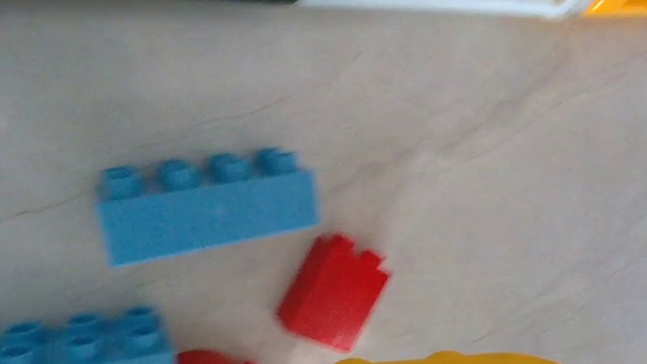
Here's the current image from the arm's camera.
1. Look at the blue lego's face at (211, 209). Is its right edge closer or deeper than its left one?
Deeper.
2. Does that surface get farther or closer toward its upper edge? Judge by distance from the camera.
Closer.
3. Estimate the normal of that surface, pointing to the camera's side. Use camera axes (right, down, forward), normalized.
x=0.37, y=0.14, z=-0.92
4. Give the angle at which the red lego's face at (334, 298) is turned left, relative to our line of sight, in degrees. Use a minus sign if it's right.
-25
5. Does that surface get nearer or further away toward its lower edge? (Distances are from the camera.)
Further away.
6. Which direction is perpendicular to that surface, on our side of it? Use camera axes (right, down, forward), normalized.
x=0.38, y=0.15, z=-0.92
